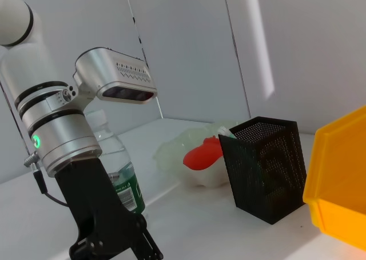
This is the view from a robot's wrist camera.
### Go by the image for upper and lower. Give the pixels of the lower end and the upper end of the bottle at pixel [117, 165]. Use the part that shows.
[141, 220] and [94, 110]

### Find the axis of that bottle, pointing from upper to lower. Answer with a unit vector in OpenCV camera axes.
(0.37, 0.92, 0.13)

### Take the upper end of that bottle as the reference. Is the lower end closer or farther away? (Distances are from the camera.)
farther away

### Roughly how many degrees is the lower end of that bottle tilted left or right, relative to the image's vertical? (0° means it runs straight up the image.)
right by 23°

